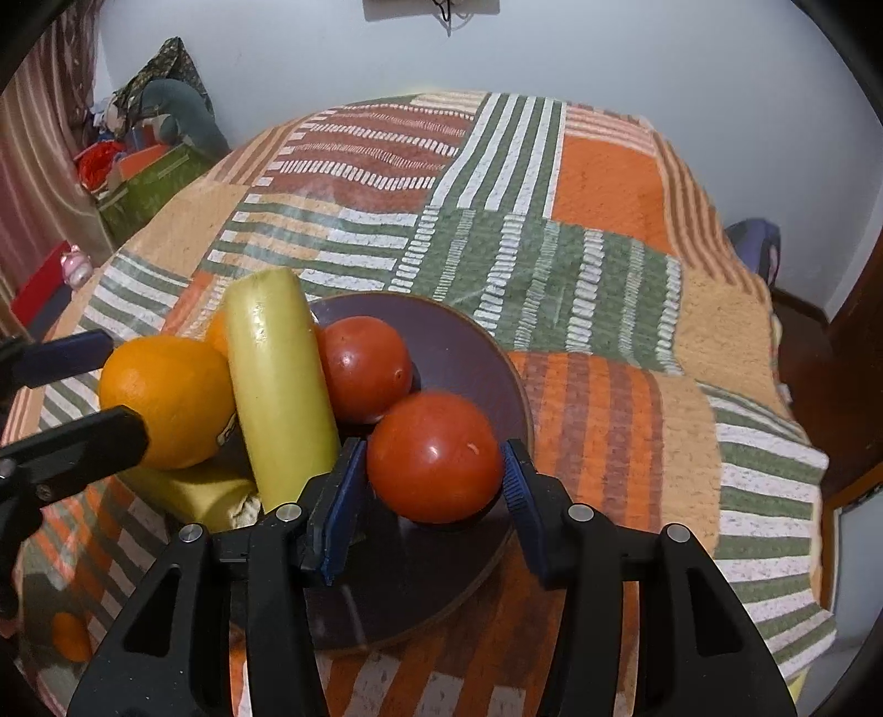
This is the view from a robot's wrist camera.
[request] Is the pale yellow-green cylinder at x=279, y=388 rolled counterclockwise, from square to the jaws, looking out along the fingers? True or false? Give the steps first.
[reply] Ends: upper x=266, y=269; lower x=304, y=505
Axis, lower to upper (right, down, forward): x=-0.24, y=-0.96, z=0.17
Fingers: x=-0.03, y=-0.24, z=0.97
Result: true
